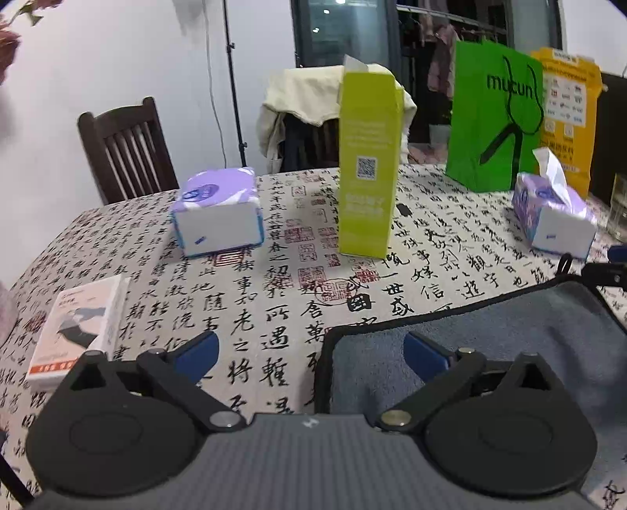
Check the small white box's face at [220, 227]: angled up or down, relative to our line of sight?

down

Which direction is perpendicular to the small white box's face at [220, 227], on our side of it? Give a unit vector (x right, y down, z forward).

x=0.21, y=0.54, z=-0.81

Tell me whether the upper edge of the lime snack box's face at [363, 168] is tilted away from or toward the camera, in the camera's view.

toward

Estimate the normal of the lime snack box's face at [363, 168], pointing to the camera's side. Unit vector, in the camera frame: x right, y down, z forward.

x=-0.26, y=0.55, z=-0.79

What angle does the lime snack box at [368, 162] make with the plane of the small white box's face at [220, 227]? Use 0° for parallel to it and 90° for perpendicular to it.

0 deg

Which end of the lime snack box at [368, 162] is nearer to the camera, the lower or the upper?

upper

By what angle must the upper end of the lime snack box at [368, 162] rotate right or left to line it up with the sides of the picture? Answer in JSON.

{"turn": "left", "degrees": 2}

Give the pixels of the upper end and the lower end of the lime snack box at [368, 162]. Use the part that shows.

[370, 68] and [362, 256]

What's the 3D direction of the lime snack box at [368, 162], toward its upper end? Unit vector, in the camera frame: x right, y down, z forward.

x=-0.03, y=-0.83, z=-0.56

